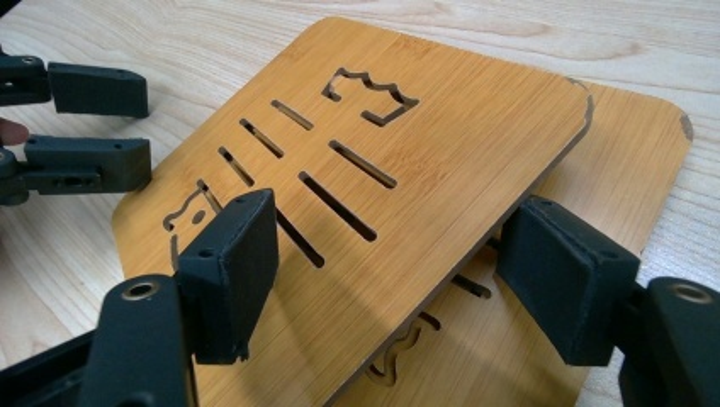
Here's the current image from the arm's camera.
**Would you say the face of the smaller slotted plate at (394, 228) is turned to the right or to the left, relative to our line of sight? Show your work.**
Normal (right, down, forward): (-0.37, -0.49, -0.79)
Result: To the left

